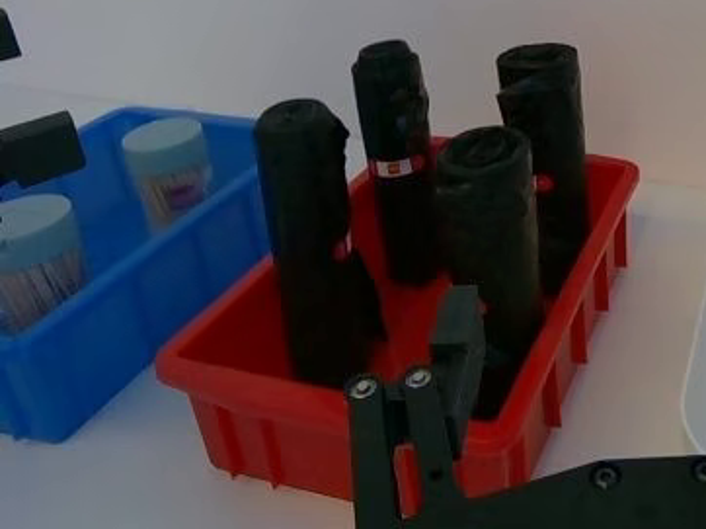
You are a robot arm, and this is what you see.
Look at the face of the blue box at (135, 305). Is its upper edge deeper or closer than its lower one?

Closer.

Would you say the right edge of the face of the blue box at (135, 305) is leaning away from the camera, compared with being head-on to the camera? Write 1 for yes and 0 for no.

1

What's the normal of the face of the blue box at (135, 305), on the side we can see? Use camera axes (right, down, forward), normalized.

(0.86, 0.24, -0.45)

